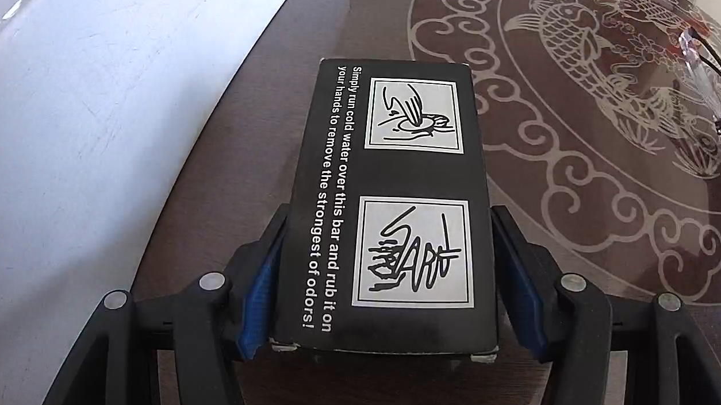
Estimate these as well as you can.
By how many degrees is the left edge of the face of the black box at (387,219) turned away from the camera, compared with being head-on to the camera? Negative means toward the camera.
1

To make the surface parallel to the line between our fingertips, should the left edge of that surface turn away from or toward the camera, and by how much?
Turn it toward the camera by 1°.

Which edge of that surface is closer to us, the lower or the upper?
The lower edge.

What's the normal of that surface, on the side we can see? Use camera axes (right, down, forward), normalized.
x=-0.07, y=-0.42, z=-0.91

